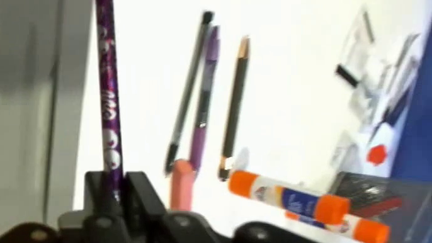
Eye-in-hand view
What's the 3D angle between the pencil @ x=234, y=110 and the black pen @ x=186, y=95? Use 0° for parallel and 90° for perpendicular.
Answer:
12 deg
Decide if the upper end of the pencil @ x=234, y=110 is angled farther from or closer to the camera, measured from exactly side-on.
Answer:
Closer
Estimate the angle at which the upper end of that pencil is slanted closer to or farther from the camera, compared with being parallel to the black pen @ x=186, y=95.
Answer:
11 deg closer
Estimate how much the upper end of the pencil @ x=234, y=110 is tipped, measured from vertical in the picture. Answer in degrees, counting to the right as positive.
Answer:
10
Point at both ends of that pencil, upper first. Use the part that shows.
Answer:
x=246, y=36 and x=222, y=180
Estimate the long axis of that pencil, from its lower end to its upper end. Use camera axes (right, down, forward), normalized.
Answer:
(0.13, -0.97, -0.18)
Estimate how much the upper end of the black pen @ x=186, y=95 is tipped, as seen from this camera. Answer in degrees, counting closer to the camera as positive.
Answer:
-3
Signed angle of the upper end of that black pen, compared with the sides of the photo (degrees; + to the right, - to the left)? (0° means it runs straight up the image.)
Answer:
14
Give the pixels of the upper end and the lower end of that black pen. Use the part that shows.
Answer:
x=208, y=11 and x=166, y=175
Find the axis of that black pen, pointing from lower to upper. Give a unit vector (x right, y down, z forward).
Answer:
(0.23, -0.97, 0.01)
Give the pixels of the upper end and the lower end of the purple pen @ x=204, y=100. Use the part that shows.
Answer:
x=216, y=26 and x=194, y=171
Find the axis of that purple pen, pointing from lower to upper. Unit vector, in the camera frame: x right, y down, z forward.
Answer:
(0.13, -0.98, -0.15)
